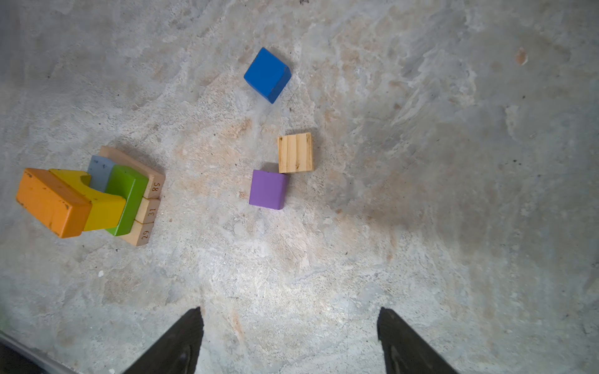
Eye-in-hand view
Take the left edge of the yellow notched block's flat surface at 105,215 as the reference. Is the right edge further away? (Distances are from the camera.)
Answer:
Yes
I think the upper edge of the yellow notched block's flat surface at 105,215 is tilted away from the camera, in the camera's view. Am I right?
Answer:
No
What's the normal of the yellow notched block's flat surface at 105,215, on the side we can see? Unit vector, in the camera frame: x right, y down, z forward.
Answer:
[0.89, 0.44, -0.15]
